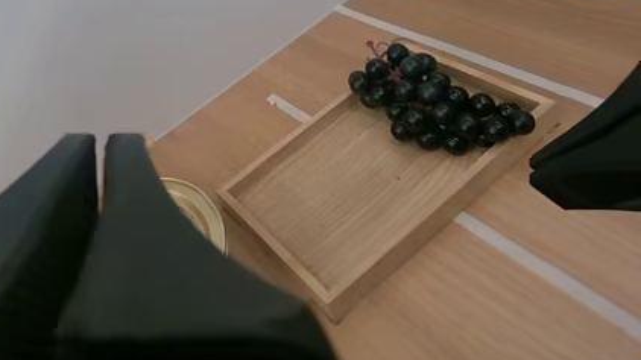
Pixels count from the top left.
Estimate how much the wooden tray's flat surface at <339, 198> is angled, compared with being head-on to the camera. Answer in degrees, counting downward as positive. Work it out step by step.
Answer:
Normal (right, down, forward): x=-0.24, y=-0.64, z=-0.73
Result: -39
